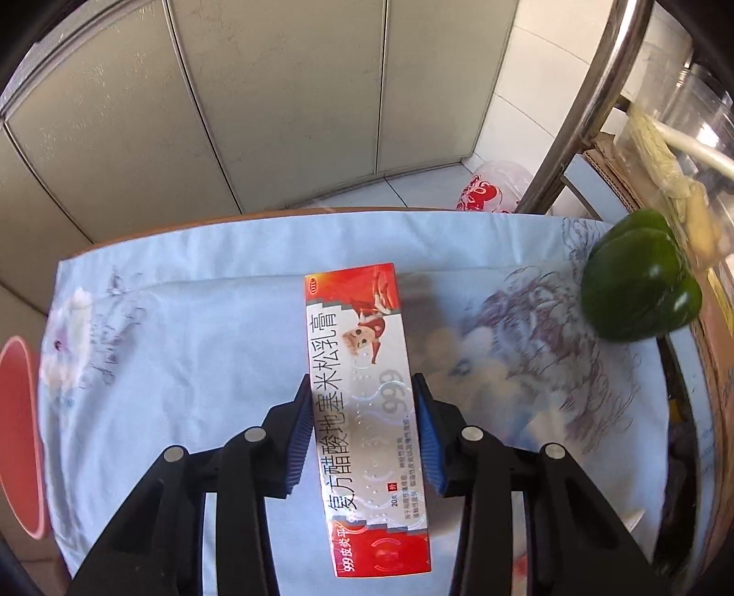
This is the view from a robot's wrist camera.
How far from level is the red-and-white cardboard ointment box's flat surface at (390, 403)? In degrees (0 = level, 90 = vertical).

8 degrees.

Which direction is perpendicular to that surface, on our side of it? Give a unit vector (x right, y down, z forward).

x=-0.07, y=-0.42, z=-0.91

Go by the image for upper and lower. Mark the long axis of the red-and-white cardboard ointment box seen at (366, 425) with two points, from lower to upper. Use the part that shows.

(384, 579) and (349, 267)

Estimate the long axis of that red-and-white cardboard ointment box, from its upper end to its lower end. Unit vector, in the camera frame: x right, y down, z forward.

x=0.11, y=0.90, z=-0.43

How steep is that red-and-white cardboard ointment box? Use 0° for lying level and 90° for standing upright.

5 degrees.

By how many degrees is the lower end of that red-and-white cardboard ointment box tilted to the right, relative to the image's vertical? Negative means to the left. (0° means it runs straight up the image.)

6

